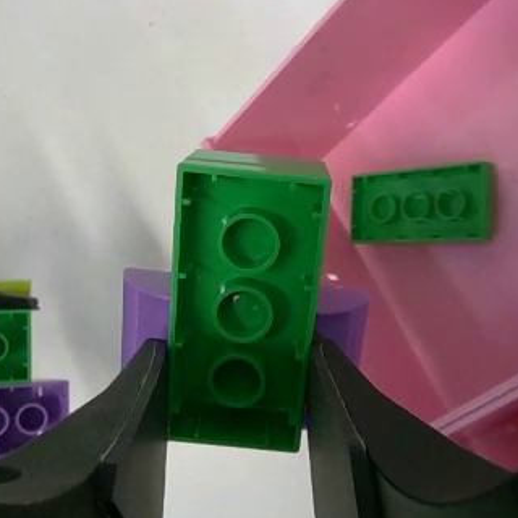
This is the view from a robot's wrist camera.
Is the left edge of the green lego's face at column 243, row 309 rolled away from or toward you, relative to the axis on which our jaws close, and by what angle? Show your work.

Normal (right, down, forward): [-0.01, 0.22, -0.97]
Line between the fingertips: [1.00, -0.01, 0.02]
Result: Away from me by 2 degrees.

